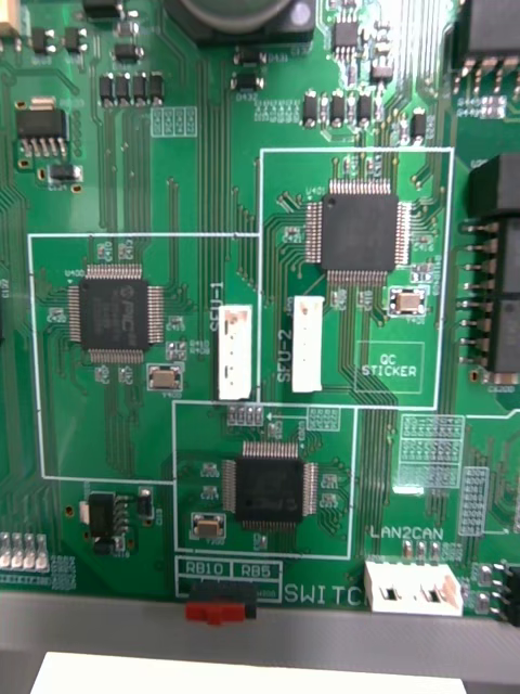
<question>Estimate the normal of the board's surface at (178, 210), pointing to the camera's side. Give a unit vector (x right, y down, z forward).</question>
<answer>x=-0.06, y=0.14, z=-0.99</answer>
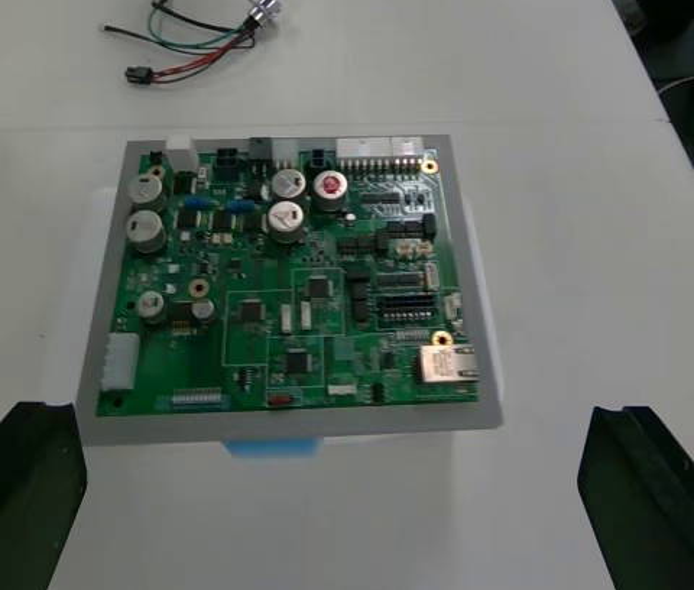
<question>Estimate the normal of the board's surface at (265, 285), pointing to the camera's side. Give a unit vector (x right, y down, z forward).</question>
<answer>x=0.03, y=-0.33, z=-0.94</answer>
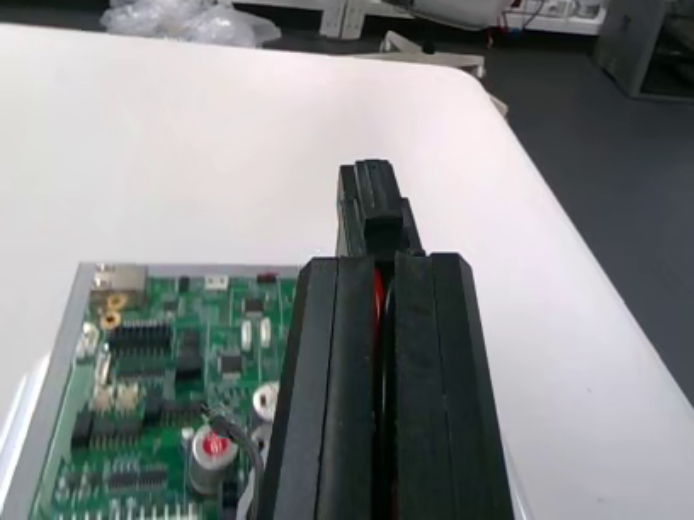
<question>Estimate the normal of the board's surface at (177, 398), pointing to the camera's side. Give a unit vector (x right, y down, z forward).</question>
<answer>x=0.15, y=-0.73, z=-0.67</answer>
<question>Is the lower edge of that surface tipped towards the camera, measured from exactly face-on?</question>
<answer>Yes.</answer>
